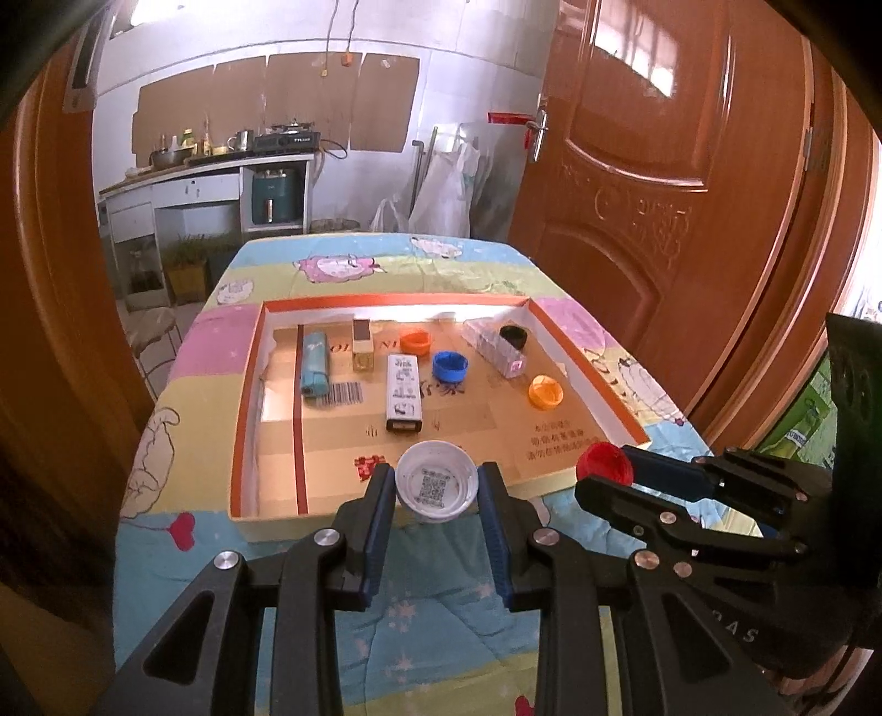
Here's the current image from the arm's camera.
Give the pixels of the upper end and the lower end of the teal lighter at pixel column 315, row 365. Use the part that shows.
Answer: column 316, row 331 and column 314, row 399
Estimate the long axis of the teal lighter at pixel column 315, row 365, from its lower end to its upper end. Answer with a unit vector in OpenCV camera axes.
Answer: (-0.28, -0.57, 0.77)
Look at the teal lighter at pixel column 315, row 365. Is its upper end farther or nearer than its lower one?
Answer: Farther
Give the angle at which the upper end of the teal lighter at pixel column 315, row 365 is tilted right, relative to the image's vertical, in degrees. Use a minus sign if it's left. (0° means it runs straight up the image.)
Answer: 1
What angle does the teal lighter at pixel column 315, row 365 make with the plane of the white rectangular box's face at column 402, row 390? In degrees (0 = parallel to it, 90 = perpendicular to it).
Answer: 1°
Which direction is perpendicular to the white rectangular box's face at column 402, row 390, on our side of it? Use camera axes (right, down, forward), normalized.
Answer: (0.17, -0.81, -0.57)
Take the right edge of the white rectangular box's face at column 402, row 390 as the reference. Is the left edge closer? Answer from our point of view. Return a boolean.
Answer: True
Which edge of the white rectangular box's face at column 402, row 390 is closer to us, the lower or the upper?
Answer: The lower edge
